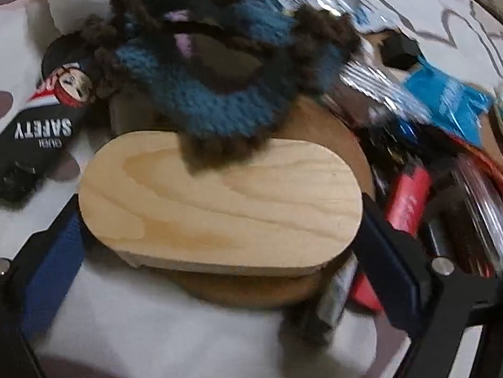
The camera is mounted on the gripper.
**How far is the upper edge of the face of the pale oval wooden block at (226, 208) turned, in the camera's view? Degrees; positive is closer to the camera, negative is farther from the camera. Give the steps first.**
Normal (right, down, forward): (0.07, -0.33, -0.94)
Result: -16

